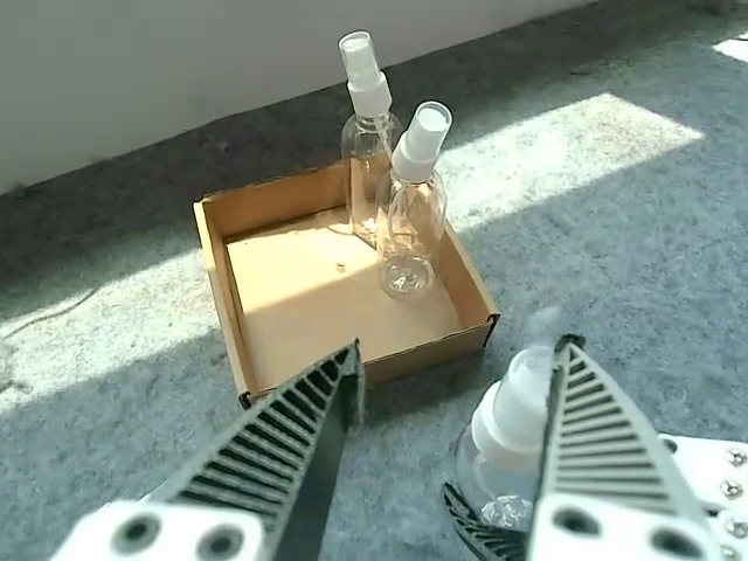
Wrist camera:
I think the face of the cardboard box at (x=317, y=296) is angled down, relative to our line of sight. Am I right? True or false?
false
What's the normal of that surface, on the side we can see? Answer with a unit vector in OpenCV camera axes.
x=0.00, y=-0.57, z=-0.82
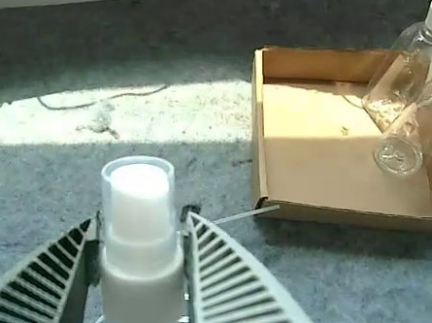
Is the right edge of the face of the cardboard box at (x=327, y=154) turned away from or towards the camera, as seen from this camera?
away
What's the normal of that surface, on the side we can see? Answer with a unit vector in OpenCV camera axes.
x=0.08, y=-0.44, z=-0.90
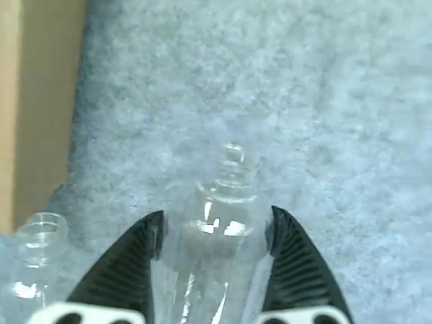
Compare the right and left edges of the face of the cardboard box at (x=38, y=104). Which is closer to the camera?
left
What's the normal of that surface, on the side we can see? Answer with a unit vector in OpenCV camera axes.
x=0.96, y=0.25, z=0.10
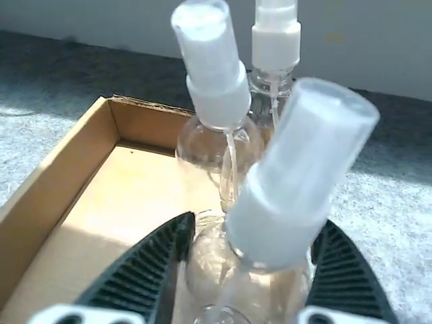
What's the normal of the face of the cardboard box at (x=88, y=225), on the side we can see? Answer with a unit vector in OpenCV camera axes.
x=0.08, y=-0.66, z=-0.75
